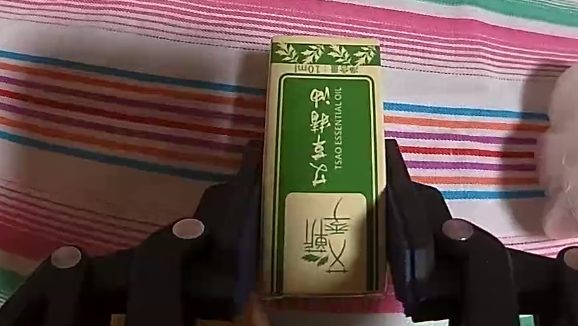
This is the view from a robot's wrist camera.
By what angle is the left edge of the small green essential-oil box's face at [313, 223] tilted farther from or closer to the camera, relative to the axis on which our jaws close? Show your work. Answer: Normal (right, down, forward): (-0.05, -0.12, -0.99)
Line between the fingertips: (1.00, 0.01, -0.07)
Result: Closer to the camera by 1°
